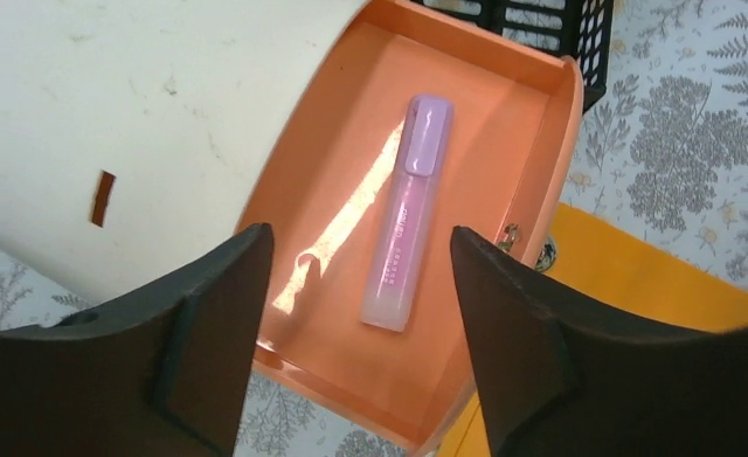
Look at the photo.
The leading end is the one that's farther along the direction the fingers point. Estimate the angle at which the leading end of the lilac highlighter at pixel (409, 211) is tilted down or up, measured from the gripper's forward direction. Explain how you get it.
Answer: Ends: upper (436, 96); lower (380, 328)
Axis, lower to upper (right, down, forward): [0.25, -0.96, 0.13]
Fingers: [-0.01, -0.83, 0.56]
Result: up by 27 degrees
